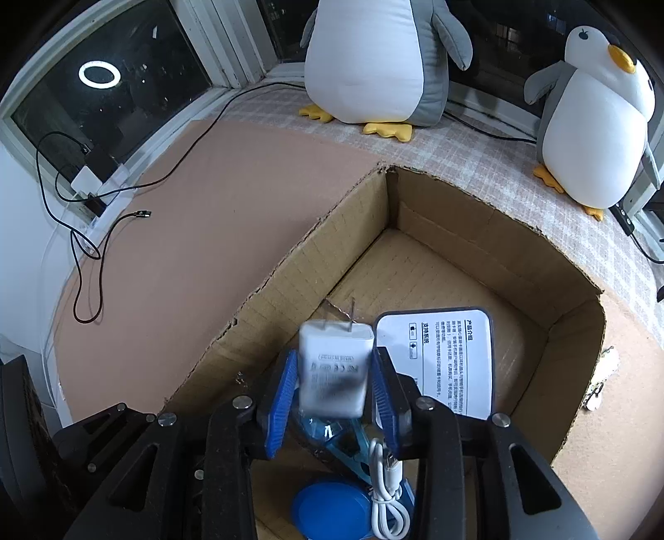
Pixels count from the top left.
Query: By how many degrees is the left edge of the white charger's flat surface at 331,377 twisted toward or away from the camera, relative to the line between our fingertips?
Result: 1 deg away from the camera
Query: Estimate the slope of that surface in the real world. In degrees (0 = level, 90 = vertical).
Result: 27 deg
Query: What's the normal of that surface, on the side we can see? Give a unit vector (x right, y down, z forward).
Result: [-0.02, -0.02, -1.00]
